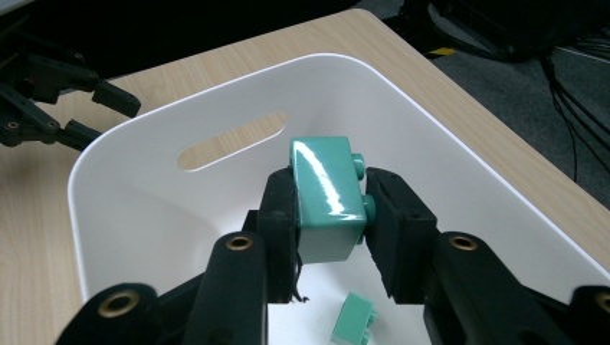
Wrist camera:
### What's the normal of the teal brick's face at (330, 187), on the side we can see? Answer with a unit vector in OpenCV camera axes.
(0.05, -0.55, -0.84)

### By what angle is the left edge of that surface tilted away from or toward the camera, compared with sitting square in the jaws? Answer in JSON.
{"direction": "toward", "degrees": 2}

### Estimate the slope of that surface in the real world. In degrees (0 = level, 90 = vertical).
2°

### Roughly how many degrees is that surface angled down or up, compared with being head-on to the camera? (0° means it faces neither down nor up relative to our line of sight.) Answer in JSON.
{"direction": "up", "degrees": 31}

